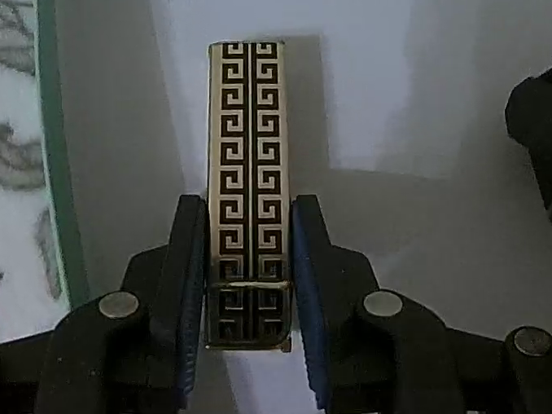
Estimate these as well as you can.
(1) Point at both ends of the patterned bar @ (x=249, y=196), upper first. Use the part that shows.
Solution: (x=249, y=42) and (x=248, y=349)
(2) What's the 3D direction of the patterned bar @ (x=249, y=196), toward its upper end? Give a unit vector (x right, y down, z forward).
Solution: x=-0.01, y=-0.98, z=0.18
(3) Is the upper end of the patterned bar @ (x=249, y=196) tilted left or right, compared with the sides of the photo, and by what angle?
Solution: 0°
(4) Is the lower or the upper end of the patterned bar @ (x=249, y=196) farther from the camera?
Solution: Upper
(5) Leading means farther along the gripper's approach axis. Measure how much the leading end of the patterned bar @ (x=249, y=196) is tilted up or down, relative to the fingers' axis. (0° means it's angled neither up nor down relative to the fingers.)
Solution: 50° up
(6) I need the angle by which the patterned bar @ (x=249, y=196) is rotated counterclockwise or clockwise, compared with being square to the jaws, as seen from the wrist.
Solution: 1° clockwise
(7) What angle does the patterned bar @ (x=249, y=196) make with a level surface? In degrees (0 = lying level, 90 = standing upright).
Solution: 0°
